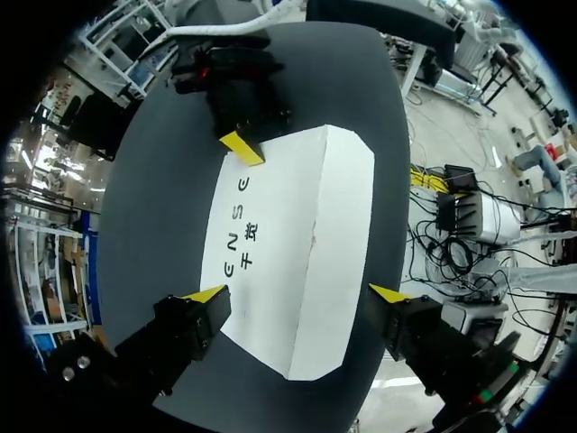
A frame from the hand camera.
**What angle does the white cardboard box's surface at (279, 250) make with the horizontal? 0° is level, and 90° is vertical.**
28°

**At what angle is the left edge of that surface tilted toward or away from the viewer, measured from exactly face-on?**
away from the viewer by 41°

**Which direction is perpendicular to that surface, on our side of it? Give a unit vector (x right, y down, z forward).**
x=-0.62, y=-0.22, z=-0.76

